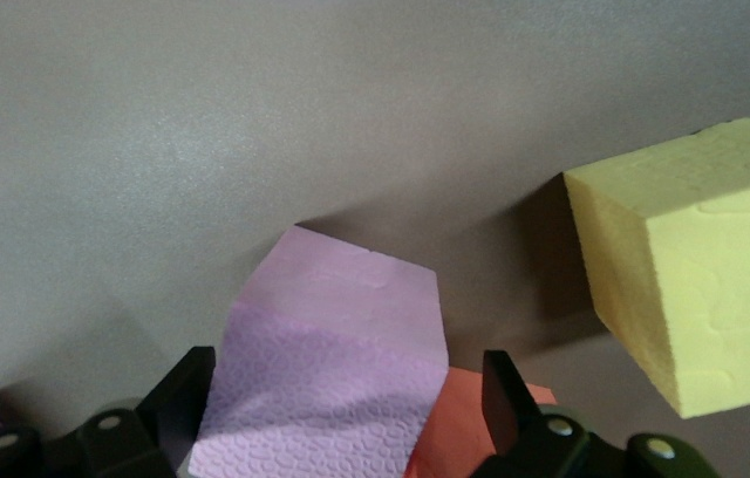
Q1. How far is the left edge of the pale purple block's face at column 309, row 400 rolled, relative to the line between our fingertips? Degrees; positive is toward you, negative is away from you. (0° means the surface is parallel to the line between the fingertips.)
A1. -3

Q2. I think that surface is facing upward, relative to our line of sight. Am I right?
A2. Nope.

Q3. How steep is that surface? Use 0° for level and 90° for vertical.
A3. 3°.

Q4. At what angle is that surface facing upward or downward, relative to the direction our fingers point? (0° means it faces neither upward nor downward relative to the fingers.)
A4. 7° down.

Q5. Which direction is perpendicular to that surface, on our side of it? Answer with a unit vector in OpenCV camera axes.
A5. [-0.06, 0.29, -0.96]

